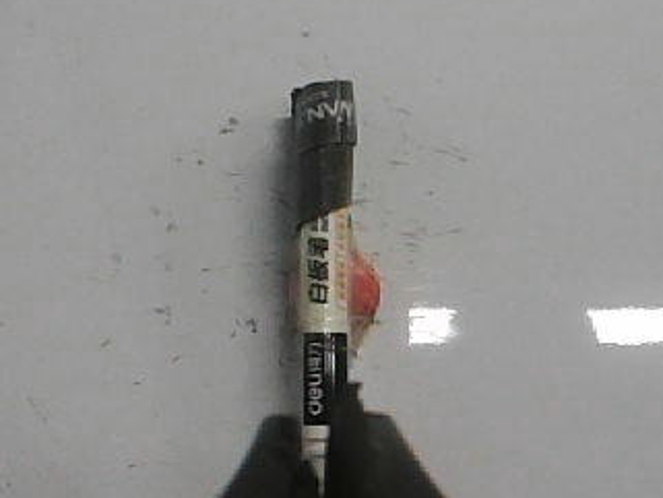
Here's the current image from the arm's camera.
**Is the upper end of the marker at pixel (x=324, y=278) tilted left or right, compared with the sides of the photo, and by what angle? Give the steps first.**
Ends: upper (x=326, y=81); lower (x=321, y=478)
Result: 1° right

